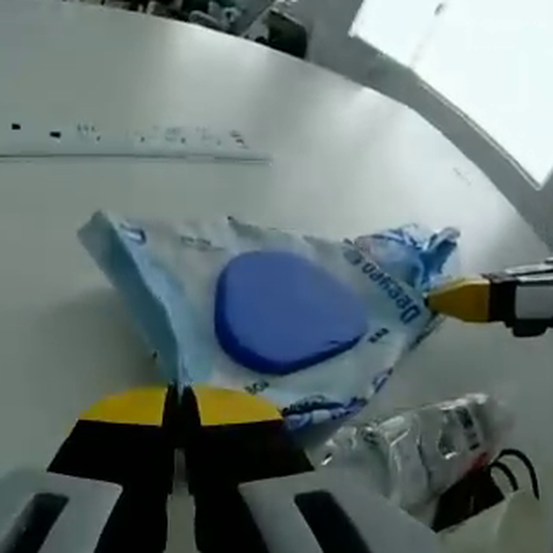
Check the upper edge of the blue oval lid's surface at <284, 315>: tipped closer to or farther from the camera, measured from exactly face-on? Farther
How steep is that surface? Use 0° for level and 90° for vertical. 6 degrees
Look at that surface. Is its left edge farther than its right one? No
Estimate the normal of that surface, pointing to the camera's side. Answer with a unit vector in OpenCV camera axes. x=0.53, y=-0.55, z=-0.65
